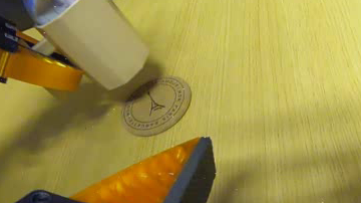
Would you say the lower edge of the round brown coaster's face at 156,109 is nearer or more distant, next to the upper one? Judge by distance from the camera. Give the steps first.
Normal (right, down, forward): (-0.48, -0.56, -0.68)
Result: nearer

